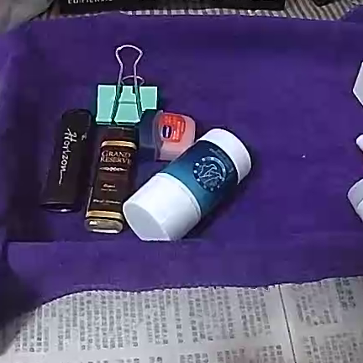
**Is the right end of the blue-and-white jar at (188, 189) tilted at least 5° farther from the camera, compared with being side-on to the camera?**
Yes

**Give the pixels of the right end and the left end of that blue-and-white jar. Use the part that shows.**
(242, 142) and (135, 236)

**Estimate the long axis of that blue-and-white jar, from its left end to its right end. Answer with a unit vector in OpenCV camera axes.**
(0.67, -0.58, 0.46)

